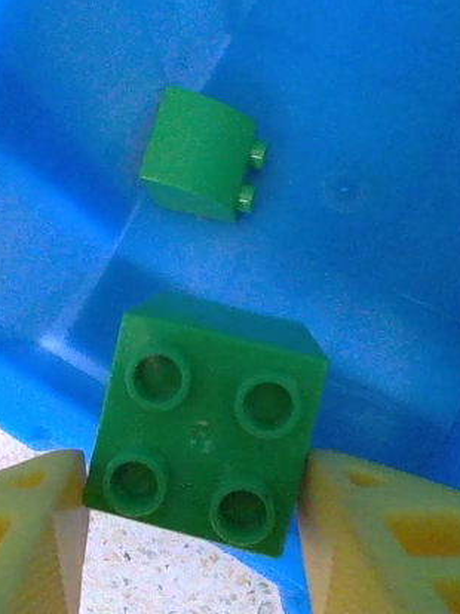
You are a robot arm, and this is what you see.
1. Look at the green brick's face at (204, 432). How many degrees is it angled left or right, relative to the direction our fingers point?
4 deg left
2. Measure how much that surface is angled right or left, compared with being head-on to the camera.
3 deg left
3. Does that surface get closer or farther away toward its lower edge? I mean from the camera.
farther away
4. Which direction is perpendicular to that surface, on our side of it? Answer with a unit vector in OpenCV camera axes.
(-0.01, 0.15, -0.99)
